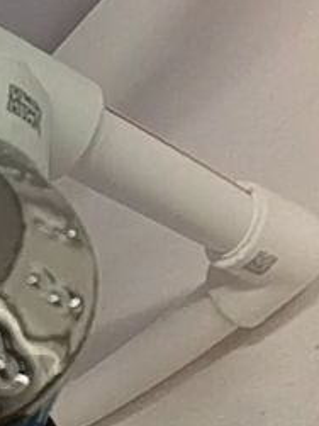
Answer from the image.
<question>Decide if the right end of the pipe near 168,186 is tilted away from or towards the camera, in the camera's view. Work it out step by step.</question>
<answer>Ends: right 247,234; left 89,140
Axis, left to right (right, down, forward): [0.69, 0.39, 0.61]
Result: away</answer>
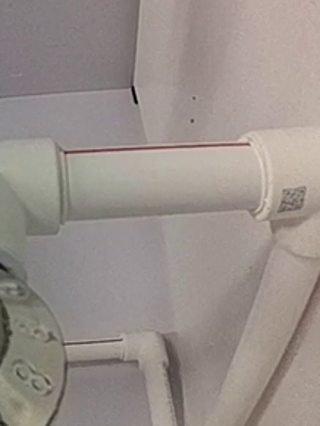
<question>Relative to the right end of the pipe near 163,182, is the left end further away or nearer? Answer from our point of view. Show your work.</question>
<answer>Ends: left 64,189; right 262,175
Axis, right to left (right, down, forward): [-0.95, 0.07, -0.30]
Result: nearer</answer>
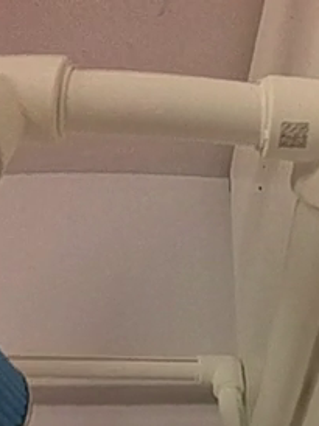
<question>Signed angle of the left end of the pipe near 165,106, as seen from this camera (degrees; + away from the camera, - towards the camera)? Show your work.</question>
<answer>Ends: left 63,102; right 265,115
Axis, right to left (right, down, forward): [-0.99, -0.04, -0.11]
Result: -6</answer>
